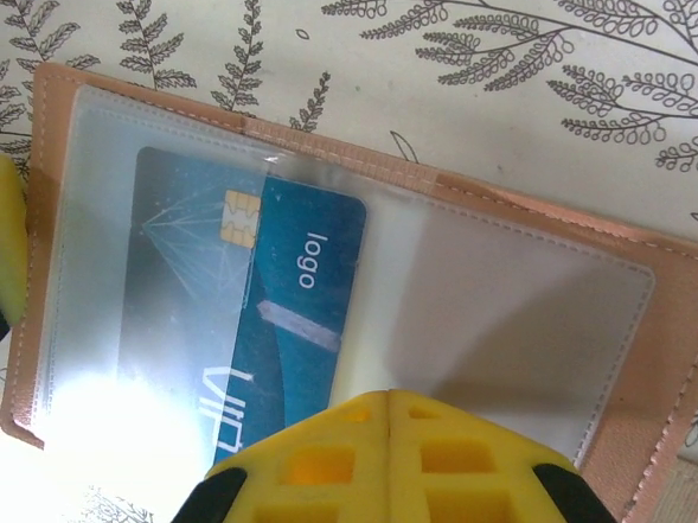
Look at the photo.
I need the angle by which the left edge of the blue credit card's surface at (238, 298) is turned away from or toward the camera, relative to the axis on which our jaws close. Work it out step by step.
Normal (right, down, forward): (-0.34, 0.18, -0.92)
Line between the fingertips: (1.00, -0.02, -0.07)
Result: 16° away from the camera
